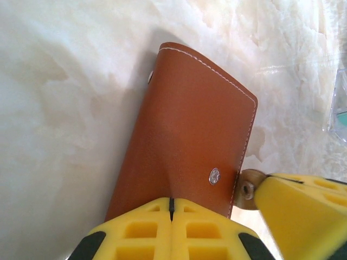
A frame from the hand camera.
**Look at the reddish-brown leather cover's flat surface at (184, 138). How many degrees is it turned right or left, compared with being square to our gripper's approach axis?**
37 degrees right

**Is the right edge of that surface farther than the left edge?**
Yes

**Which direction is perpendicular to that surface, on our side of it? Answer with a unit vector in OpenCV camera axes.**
[0.58, 0.08, -0.81]

